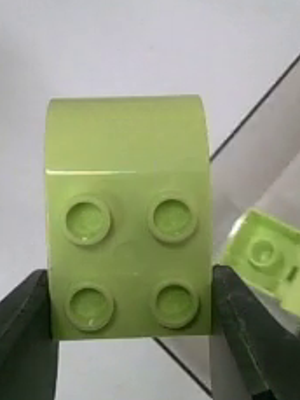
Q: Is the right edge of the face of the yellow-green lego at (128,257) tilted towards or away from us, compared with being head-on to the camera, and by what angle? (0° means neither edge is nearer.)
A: 0°
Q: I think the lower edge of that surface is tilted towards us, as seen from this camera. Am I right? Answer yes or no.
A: No
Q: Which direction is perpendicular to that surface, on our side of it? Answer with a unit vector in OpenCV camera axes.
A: [0.03, 0.10, -0.99]
